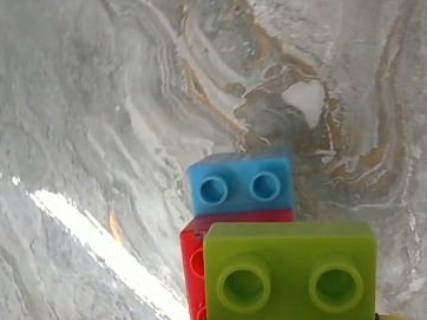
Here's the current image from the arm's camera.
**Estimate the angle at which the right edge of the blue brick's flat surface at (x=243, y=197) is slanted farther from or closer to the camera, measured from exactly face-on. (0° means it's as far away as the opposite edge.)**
closer by 2 degrees

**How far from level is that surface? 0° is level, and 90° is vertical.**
4 degrees

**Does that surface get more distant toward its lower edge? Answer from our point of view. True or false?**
true

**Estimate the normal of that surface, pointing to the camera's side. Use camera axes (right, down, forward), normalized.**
(-0.10, 0.11, -0.99)

